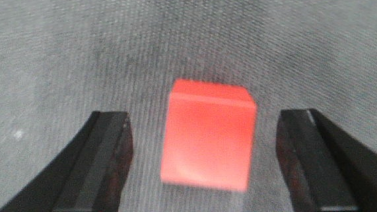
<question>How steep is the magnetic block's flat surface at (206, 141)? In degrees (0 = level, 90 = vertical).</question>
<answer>4°.</answer>
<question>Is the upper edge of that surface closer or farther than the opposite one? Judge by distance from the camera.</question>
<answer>Closer.</answer>
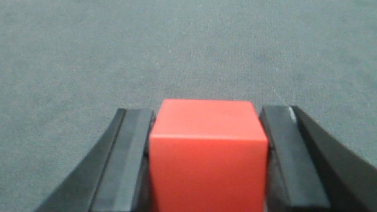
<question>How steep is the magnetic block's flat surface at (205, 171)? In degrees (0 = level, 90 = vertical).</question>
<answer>60°.</answer>
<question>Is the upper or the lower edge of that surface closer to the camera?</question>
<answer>Upper.</answer>
